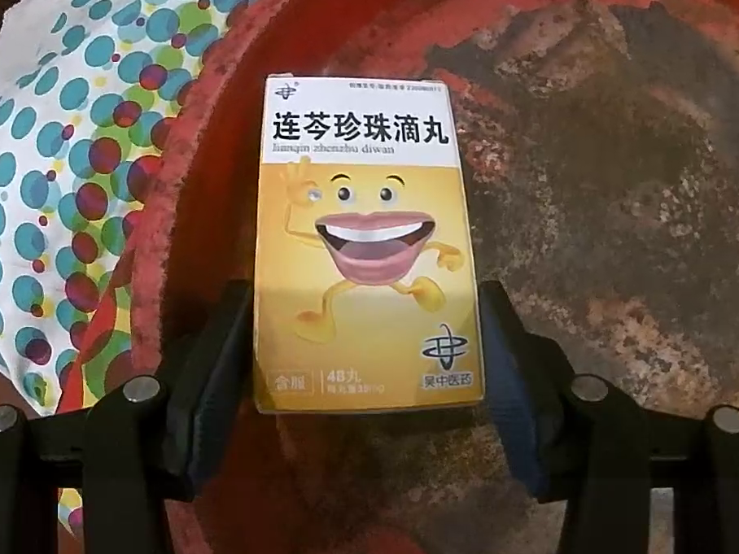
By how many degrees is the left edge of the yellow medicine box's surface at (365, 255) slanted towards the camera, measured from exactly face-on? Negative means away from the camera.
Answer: 3
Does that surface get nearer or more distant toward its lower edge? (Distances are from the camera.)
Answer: nearer
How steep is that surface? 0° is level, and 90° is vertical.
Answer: 4 degrees
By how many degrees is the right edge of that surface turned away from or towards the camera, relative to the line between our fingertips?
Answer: away by 2 degrees
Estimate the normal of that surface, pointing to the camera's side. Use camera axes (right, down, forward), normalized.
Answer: [0.06, -0.22, -0.97]
